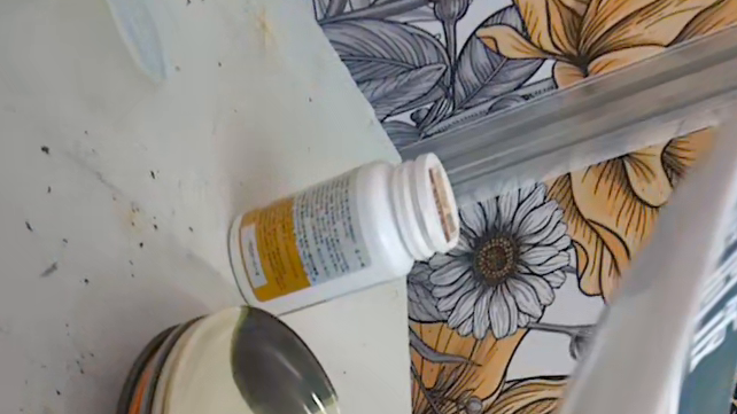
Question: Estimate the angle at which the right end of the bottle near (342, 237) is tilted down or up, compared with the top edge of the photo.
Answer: up by 22 degrees

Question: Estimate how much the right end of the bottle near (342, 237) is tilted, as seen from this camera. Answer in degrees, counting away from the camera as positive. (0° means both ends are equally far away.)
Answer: -19

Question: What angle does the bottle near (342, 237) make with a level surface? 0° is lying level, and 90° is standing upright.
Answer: 85 degrees

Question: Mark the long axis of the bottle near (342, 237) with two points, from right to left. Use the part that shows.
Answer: (452, 192) and (235, 281)

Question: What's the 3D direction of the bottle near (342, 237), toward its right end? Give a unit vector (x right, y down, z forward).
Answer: x=0.91, y=-0.32, z=-0.28

